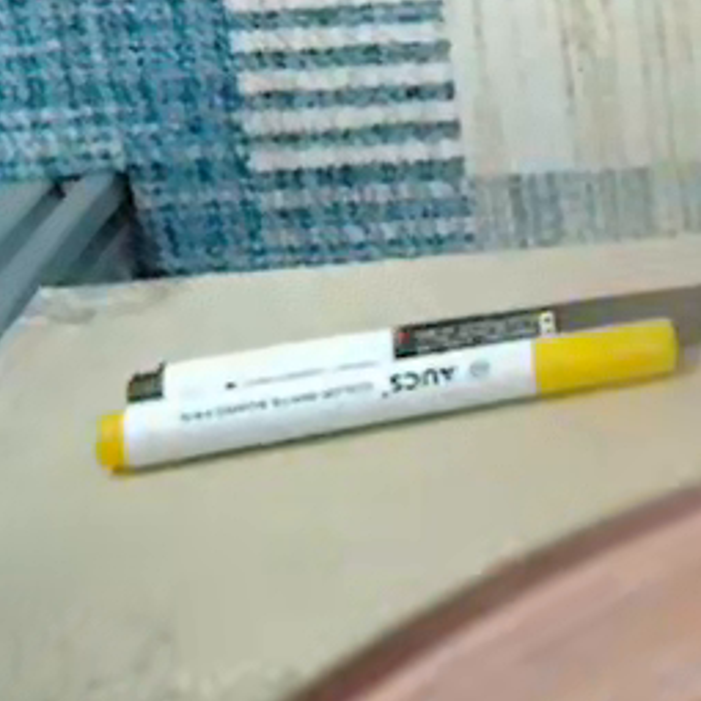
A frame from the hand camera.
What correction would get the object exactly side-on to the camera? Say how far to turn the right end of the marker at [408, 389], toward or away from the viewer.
Turn it 7° away from the viewer

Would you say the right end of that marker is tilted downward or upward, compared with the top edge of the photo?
Upward

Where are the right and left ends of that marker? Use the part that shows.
[683, 342] and [96, 442]

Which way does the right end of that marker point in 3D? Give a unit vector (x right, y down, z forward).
(0.98, -0.13, -0.14)

